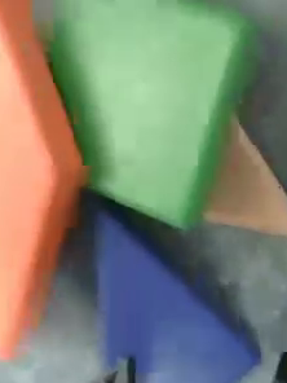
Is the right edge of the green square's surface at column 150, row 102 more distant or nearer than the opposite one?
Nearer
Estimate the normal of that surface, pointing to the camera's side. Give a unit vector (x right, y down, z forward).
(-0.45, 0.13, -0.88)
